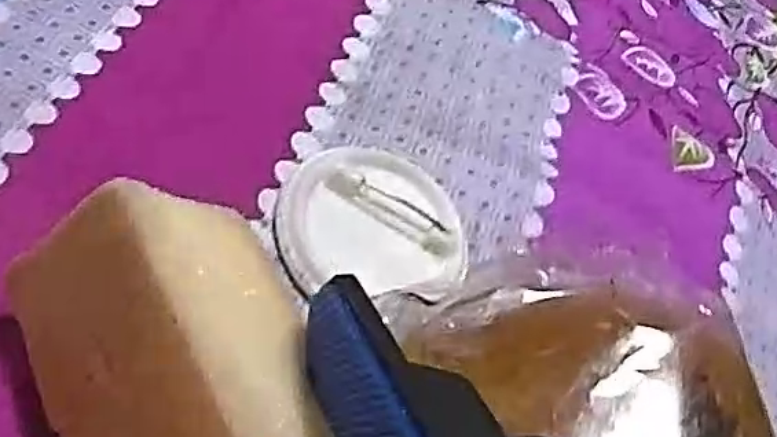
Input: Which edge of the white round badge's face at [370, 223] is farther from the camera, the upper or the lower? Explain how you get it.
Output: Normal (right, down, forward): x=0.42, y=-0.58, z=-0.70
Result: upper
